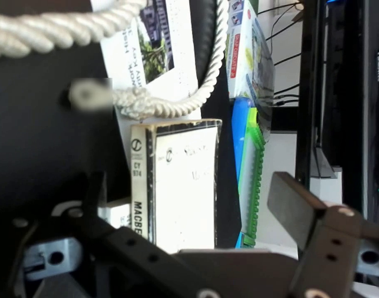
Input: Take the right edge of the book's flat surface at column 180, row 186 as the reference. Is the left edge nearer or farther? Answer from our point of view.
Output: Nearer
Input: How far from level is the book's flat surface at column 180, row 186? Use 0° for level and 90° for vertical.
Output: 5 deg
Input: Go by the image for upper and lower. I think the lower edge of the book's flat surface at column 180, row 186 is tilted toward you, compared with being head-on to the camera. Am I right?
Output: No
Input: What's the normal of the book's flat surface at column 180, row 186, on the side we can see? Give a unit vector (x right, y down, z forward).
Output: (0.90, 0.10, -0.43)
